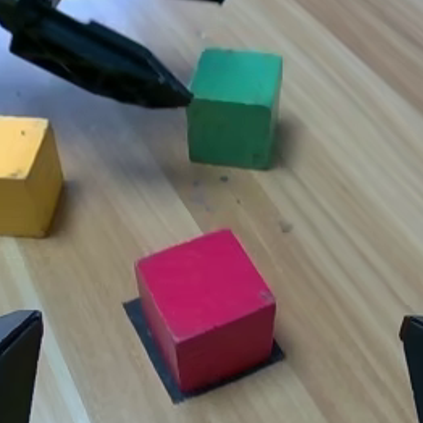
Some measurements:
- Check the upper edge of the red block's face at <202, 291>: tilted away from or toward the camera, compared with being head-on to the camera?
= away
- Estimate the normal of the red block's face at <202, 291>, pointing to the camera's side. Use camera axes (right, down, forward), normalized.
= (-0.02, -0.68, -0.74)
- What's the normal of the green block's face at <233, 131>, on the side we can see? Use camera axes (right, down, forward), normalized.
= (-0.23, 0.65, -0.73)
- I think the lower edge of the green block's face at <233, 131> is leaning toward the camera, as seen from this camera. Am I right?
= nope
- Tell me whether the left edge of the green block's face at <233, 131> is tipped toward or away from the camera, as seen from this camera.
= away
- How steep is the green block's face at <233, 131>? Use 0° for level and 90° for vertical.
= 85 degrees
